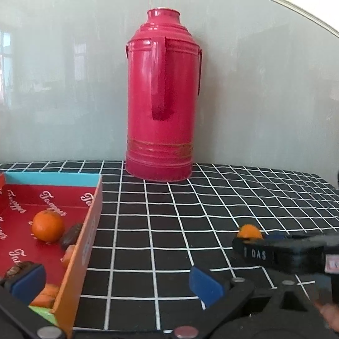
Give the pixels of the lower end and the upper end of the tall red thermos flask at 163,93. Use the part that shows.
157,181 and 164,8
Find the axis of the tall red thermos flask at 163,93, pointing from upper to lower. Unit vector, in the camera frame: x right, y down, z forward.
[-0.10, 0.92, 0.37]
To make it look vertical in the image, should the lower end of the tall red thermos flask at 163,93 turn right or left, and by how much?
turn it 2° right
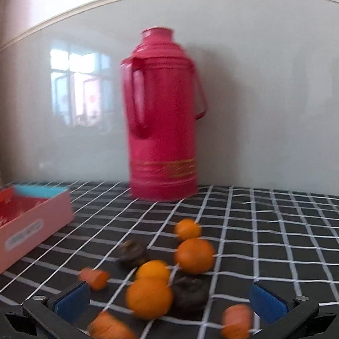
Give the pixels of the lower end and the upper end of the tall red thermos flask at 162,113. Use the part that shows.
162,201 and 163,27
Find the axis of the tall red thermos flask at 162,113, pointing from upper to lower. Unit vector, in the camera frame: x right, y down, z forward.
[-0.01, 0.98, 0.21]
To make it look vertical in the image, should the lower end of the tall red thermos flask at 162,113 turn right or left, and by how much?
turn it 1° right
